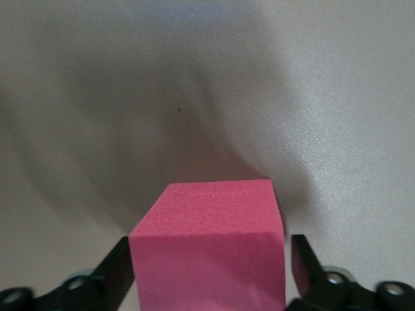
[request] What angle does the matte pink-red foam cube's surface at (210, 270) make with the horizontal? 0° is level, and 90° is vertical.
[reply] 1 deg
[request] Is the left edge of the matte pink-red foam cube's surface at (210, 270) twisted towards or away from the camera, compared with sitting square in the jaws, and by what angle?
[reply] away by 2 deg
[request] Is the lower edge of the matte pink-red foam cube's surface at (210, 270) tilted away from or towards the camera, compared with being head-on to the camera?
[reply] away
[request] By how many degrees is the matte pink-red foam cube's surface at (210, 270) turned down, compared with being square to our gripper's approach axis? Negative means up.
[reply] 1
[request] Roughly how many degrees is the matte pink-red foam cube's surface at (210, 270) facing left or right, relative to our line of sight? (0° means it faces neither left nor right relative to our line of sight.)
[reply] left by 7 deg
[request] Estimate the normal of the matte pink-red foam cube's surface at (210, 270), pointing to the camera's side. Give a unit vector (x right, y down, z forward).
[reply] (-0.12, 0.19, -0.97)
